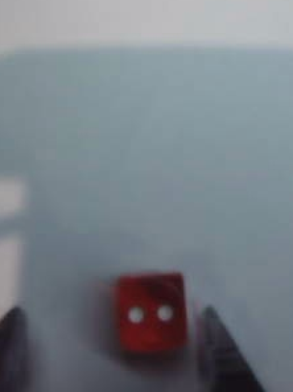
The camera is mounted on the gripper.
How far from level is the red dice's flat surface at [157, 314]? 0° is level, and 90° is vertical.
2°
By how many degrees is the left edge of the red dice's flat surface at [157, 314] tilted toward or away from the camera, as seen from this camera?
toward by 3°
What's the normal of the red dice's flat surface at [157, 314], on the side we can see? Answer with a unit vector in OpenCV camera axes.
[0.03, -0.03, -1.00]
